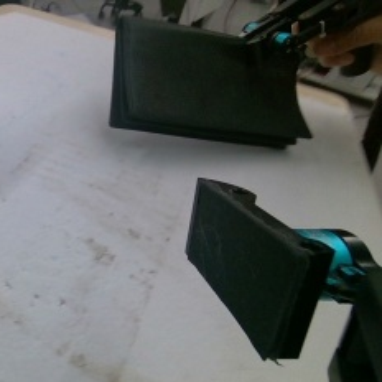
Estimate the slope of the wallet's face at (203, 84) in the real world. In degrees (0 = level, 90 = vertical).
37 degrees.
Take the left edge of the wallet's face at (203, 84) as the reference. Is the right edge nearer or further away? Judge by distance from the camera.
Further away.
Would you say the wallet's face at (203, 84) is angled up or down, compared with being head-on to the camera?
Up.
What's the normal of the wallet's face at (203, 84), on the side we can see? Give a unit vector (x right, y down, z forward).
x=0.60, y=-0.22, z=-0.77
